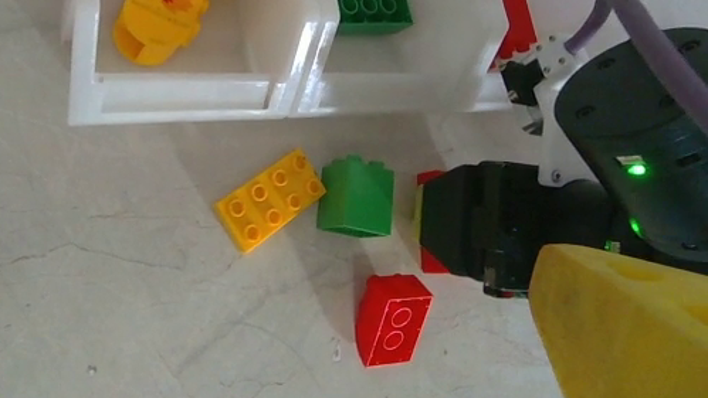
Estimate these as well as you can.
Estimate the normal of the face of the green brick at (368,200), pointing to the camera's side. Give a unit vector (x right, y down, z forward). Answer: x=0.53, y=-0.11, z=-0.84
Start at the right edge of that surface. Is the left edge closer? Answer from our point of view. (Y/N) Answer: Y
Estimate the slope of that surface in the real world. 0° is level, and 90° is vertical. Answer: 1°
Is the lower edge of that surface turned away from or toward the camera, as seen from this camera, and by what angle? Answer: toward by 7°
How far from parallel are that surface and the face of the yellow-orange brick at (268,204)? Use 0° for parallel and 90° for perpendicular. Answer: 1°
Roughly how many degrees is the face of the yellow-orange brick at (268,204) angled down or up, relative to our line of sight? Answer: up by 6°
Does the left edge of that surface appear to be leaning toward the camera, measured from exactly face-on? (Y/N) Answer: Y
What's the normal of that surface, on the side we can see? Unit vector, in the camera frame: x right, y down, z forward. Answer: x=0.51, y=-0.12, z=-0.85
